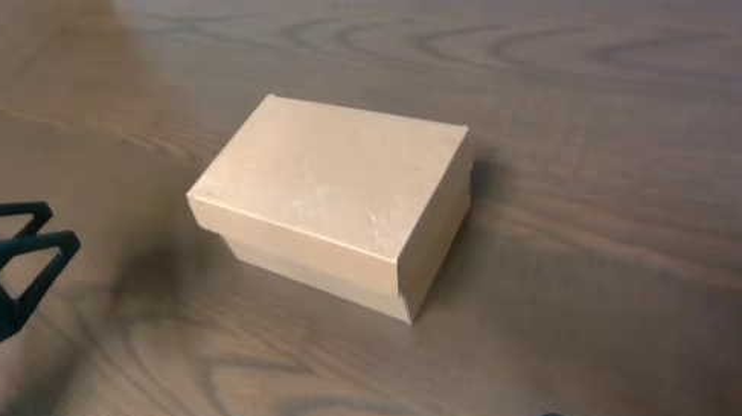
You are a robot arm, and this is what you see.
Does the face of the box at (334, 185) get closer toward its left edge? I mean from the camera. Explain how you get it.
Normal (right, down, forward): [-0.15, -0.64, -0.75]
Result: No

